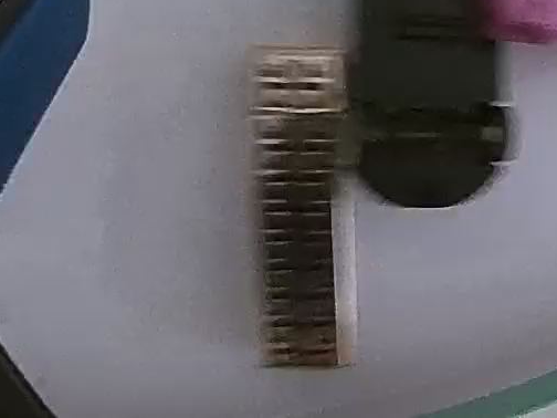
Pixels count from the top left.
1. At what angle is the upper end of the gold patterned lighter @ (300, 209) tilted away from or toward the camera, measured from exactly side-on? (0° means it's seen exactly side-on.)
Toward by 8°.
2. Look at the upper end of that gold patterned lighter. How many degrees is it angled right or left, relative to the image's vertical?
Left by 2°.
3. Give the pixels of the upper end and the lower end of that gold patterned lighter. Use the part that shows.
(295, 45) and (307, 368)
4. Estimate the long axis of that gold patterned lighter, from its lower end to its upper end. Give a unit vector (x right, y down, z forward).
[-0.01, -0.99, -0.12]
